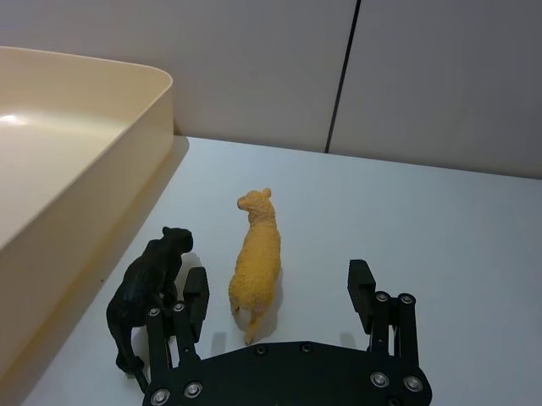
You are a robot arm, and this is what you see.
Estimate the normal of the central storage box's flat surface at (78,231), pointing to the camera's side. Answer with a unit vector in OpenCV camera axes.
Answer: x=0.97, y=0.25, z=0.03
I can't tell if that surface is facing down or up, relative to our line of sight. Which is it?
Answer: Down.
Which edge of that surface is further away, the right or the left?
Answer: Right.
